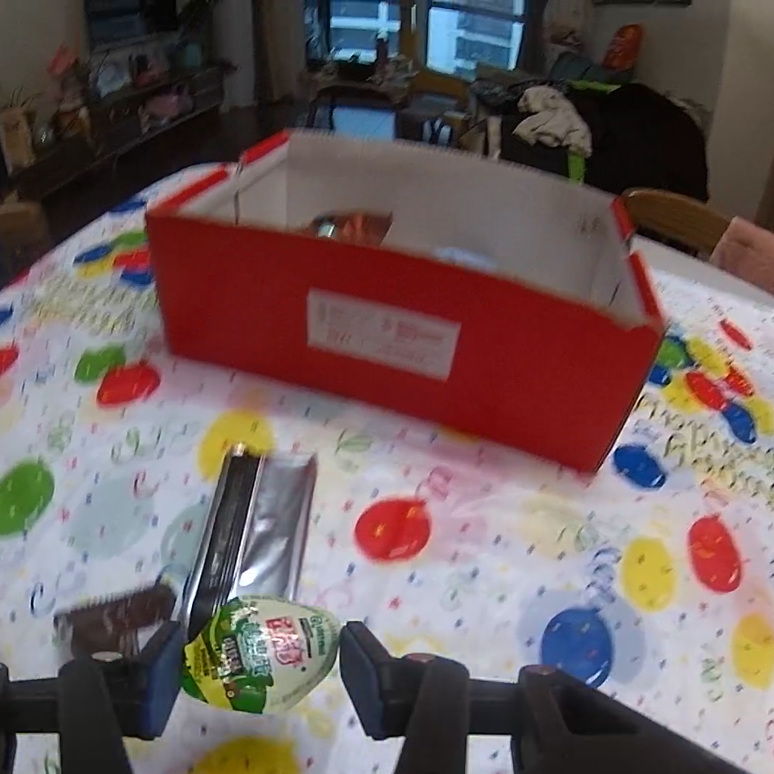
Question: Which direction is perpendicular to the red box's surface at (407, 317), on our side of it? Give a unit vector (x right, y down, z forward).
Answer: (-0.27, 0.63, -0.73)

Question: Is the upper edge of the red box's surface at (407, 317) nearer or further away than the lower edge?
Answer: Nearer.

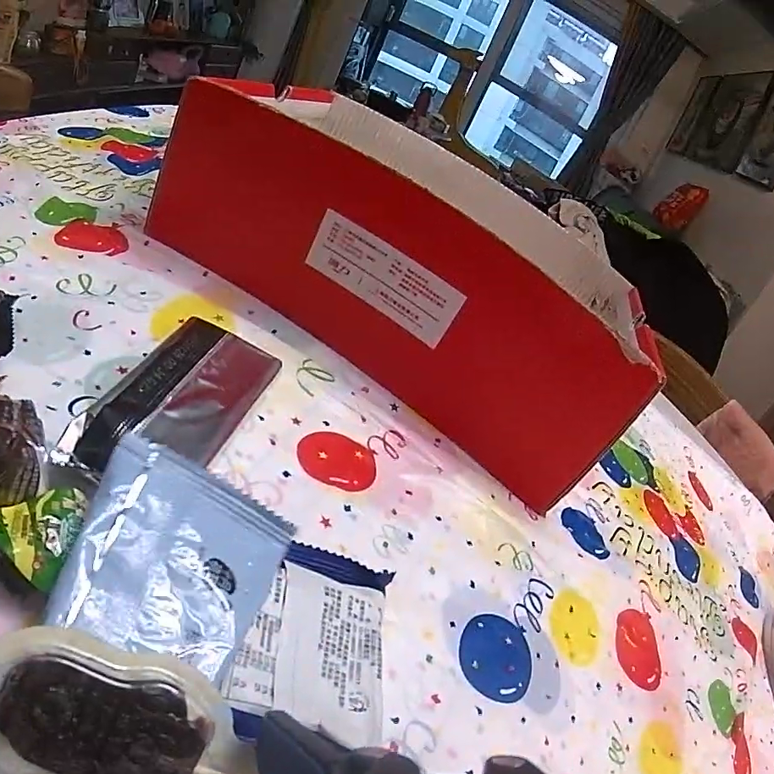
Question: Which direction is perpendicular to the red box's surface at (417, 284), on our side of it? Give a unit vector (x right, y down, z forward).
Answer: (-0.35, 0.39, -0.85)

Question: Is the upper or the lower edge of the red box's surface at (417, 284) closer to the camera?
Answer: Upper.

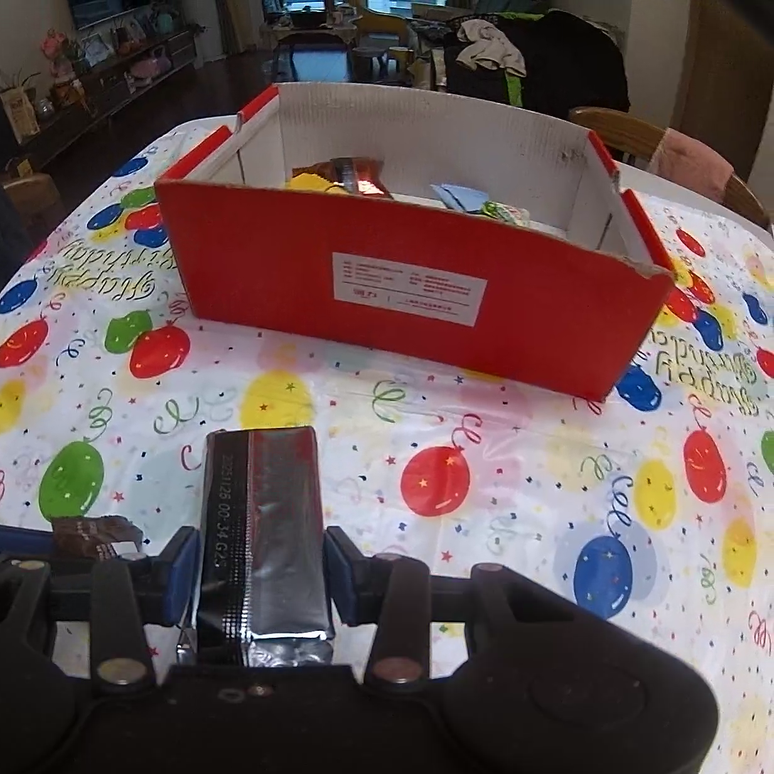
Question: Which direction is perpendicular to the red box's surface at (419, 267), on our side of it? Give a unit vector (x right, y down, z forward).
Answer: (-0.20, 0.79, -0.58)

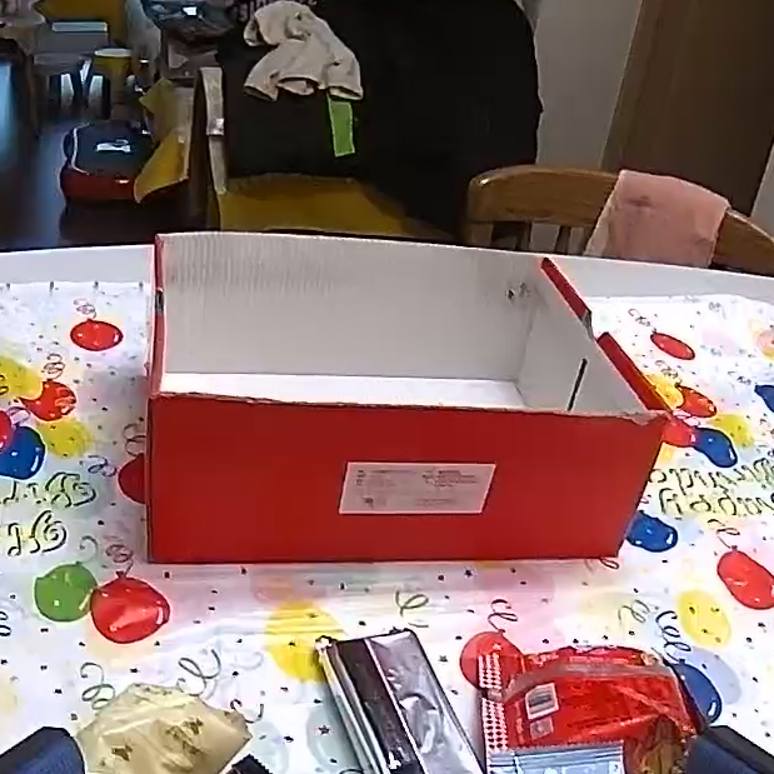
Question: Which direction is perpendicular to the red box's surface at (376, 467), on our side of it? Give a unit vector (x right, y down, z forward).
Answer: (0.18, 0.56, -0.81)

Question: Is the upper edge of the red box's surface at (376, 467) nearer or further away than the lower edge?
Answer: Nearer.

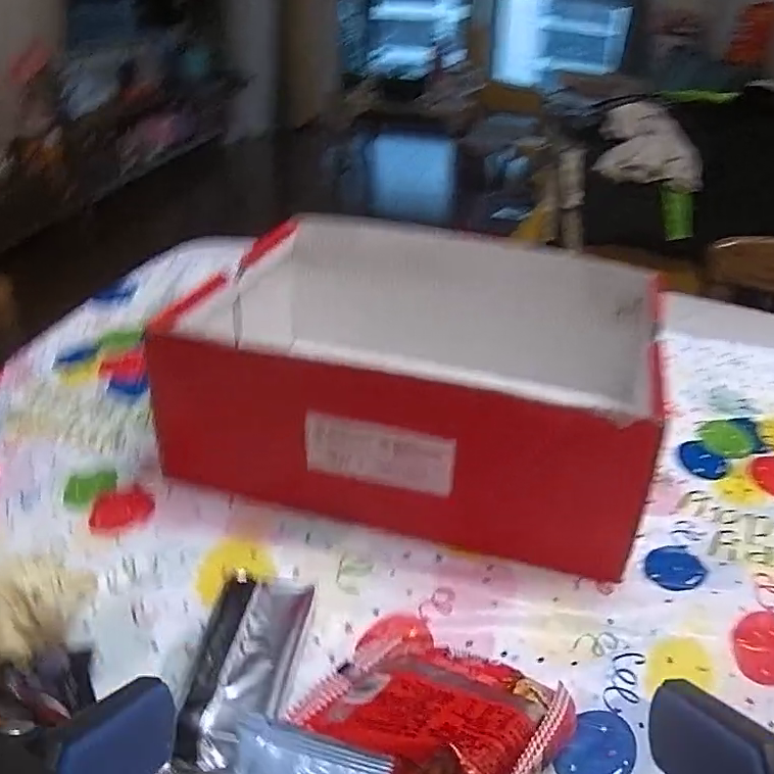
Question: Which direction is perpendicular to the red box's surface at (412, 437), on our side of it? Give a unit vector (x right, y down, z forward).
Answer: (-0.30, 0.51, -0.81)

